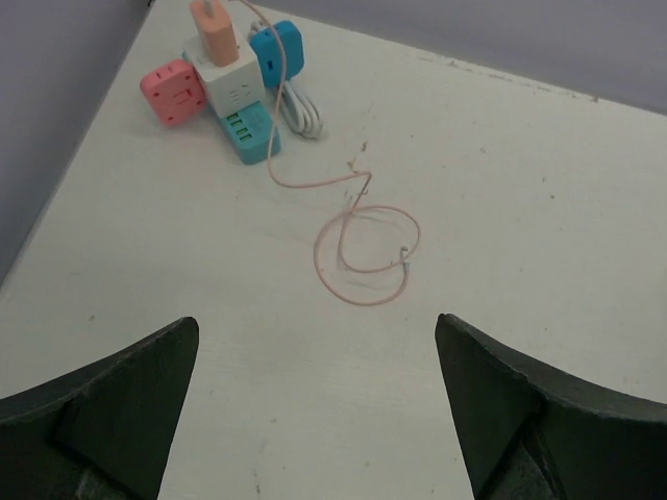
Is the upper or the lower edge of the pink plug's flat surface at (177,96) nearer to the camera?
The upper edge.
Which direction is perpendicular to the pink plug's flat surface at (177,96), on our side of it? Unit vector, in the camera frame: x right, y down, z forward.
[0.56, 0.78, -0.29]
